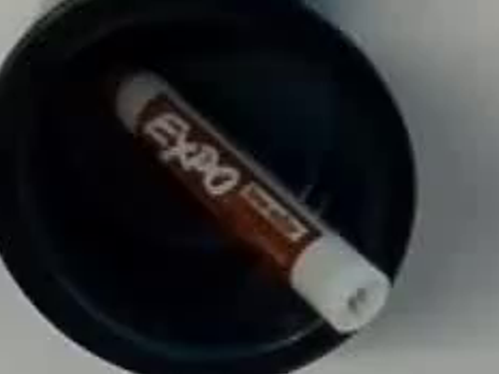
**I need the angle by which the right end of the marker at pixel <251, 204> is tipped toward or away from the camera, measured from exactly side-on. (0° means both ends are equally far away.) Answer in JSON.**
{"direction": "toward", "degrees": 33}

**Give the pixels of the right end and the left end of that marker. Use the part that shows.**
<375, 316> and <119, 85>

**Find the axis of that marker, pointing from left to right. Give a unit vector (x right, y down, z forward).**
x=0.63, y=0.56, z=-0.54

